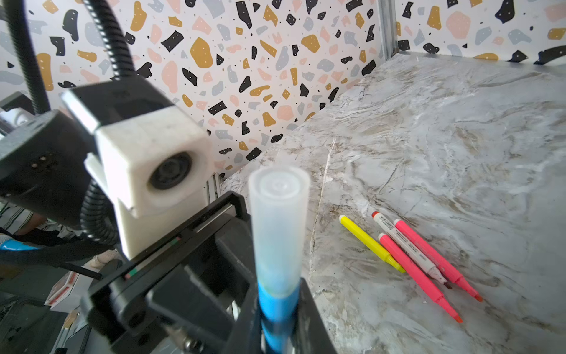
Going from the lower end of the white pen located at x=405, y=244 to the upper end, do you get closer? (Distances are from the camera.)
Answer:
No
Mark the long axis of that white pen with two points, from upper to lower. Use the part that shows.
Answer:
x=373, y=212 and x=444, y=283
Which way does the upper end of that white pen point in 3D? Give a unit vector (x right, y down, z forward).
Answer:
(-0.36, -0.54, 0.76)
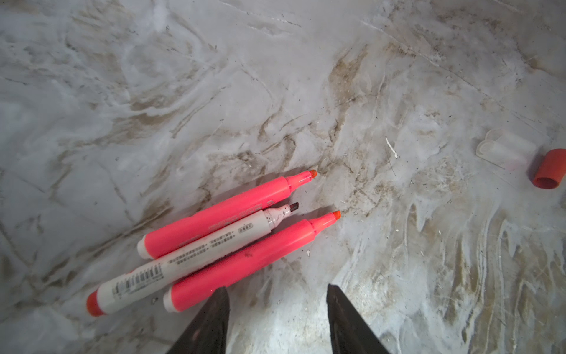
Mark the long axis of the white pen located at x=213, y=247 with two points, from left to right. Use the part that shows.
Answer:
x=88, y=309 and x=298, y=205
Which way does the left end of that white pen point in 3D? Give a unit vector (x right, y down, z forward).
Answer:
(-0.89, 0.37, -0.28)
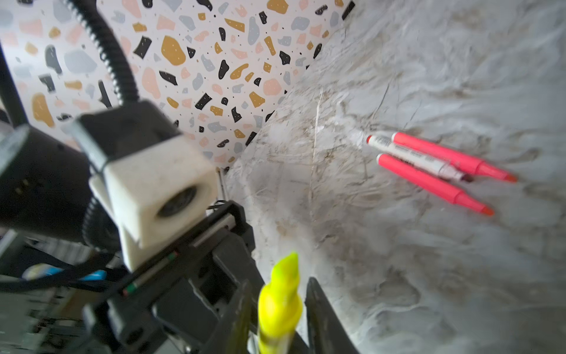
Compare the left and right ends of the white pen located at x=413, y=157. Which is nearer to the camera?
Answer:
The right end
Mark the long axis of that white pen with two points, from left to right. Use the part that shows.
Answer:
x=367, y=137 and x=470, y=181
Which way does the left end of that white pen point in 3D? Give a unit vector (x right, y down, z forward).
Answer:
(-0.39, -0.45, 0.80)
